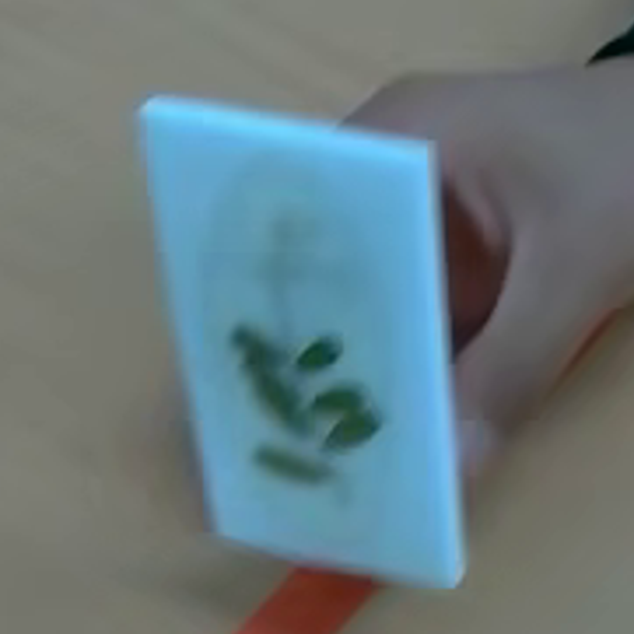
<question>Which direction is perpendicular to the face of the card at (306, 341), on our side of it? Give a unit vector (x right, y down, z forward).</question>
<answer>(-0.42, 0.41, -0.81)</answer>
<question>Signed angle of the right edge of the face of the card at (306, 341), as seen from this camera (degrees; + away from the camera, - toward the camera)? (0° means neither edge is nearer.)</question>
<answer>-28</answer>
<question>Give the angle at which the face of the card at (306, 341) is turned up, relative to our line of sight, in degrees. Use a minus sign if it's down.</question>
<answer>-28</answer>
